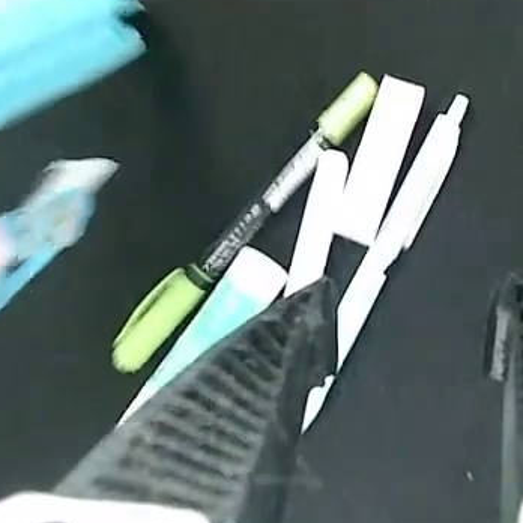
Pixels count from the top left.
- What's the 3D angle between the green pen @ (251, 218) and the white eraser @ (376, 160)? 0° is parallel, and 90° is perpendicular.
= 24 degrees
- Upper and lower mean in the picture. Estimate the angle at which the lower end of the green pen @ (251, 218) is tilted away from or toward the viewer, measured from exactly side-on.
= 4 degrees away
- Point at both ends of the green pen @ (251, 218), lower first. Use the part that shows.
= (112, 365) and (378, 83)
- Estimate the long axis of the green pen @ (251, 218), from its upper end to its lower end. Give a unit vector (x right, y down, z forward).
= (-0.67, 0.73, 0.10)
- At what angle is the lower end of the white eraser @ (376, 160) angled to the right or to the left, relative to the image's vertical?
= 19 degrees left
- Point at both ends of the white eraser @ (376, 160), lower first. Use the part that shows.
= (349, 239) and (404, 80)
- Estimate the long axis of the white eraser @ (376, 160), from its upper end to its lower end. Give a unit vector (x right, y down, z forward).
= (-0.32, 0.94, 0.10)
